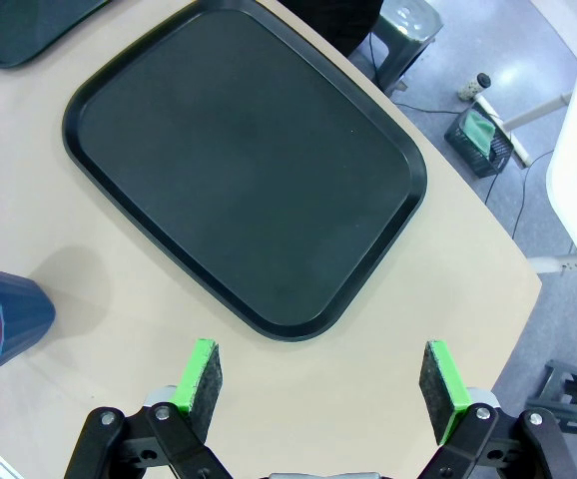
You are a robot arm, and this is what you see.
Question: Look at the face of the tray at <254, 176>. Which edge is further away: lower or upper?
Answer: Upper

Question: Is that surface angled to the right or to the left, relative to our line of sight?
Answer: Right

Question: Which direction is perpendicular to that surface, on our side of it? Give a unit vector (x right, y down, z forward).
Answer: [0.24, -0.12, -0.96]

